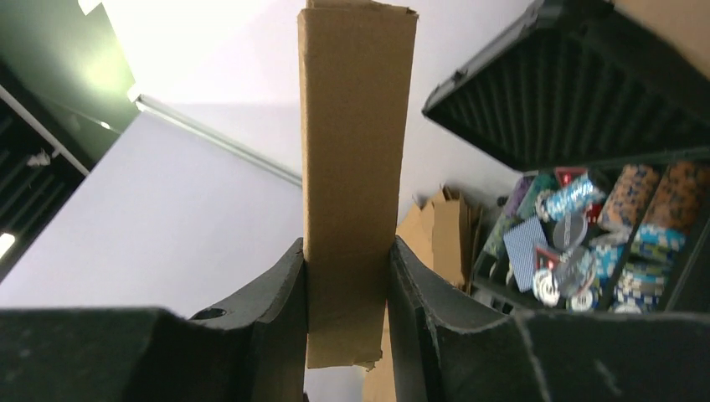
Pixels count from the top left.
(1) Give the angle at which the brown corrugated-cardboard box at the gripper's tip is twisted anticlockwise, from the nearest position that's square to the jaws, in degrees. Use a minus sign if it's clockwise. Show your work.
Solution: Ends: upper (x=358, y=0); lower (x=347, y=368)
Axis, lower to upper (right, down, forward): [0.03, -0.91, -0.42]
Fingers: [0.00, -0.77, 0.63]
Result: -2
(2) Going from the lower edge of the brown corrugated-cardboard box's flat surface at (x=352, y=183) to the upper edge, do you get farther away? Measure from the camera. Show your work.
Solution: Normal (right, down, forward): [0.18, 0.42, -0.89]
Result: No.
